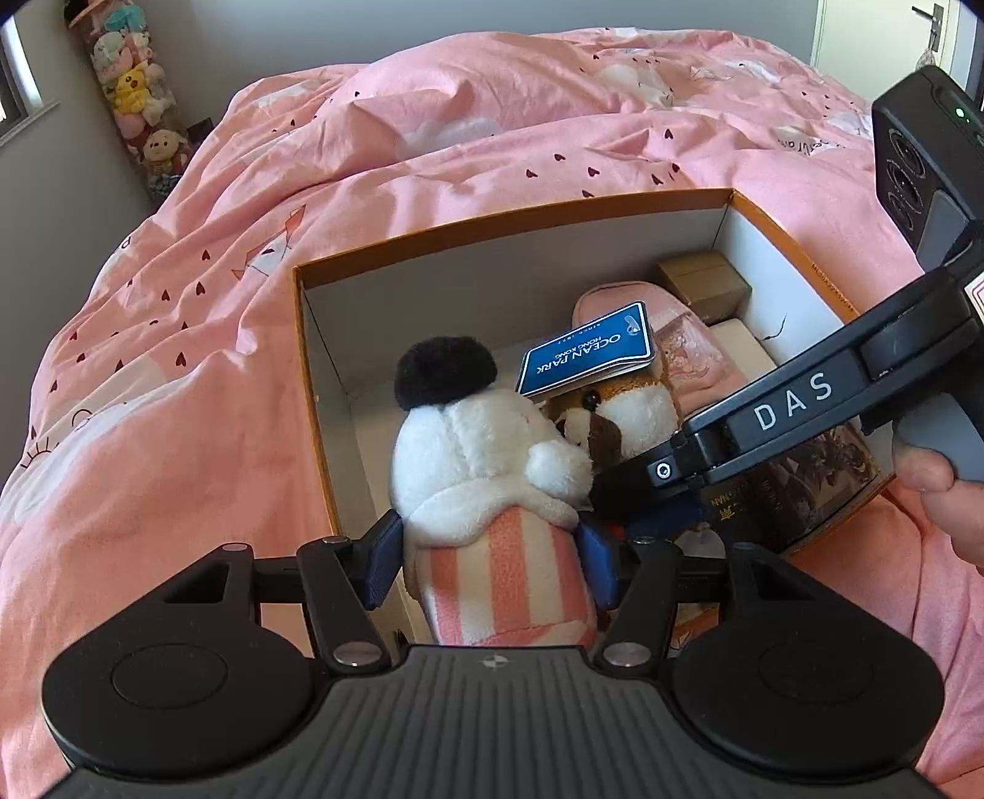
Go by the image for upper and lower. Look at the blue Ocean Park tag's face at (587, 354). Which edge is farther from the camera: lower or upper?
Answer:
the upper edge
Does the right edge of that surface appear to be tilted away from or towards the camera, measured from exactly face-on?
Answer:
towards
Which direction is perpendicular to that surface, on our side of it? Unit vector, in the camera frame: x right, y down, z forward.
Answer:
[-0.61, -0.49, -0.62]
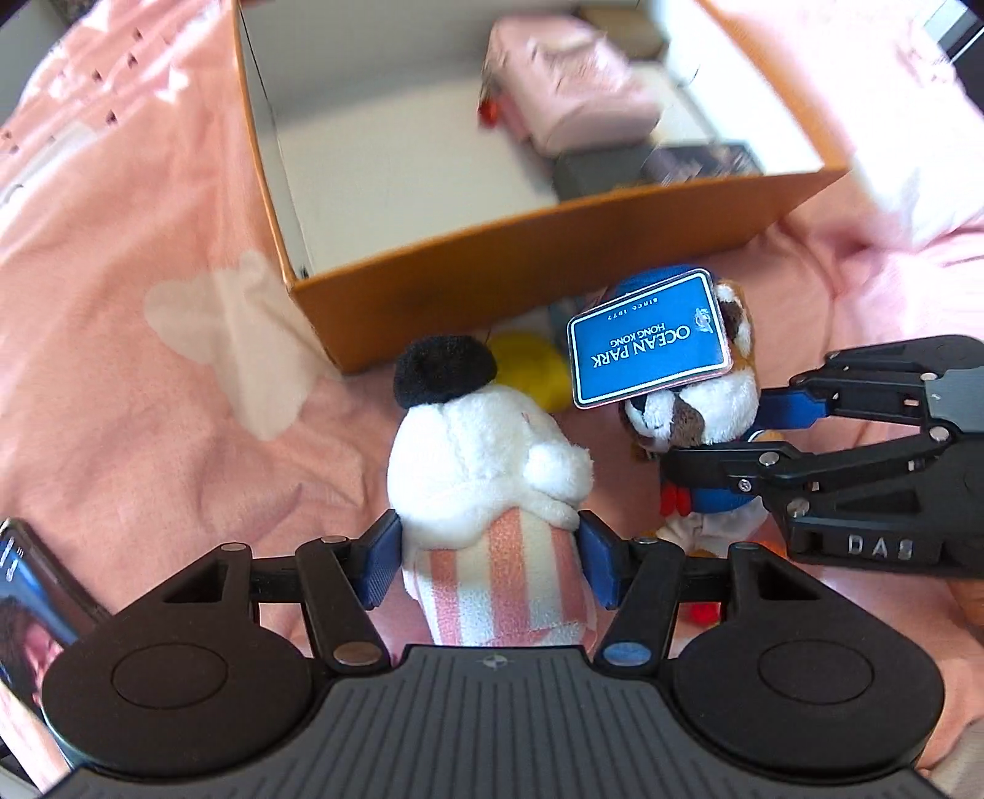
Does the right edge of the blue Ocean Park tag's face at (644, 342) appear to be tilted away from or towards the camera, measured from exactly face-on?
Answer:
towards
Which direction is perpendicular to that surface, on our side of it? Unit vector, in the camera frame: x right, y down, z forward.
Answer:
[-0.72, -0.18, -0.67]
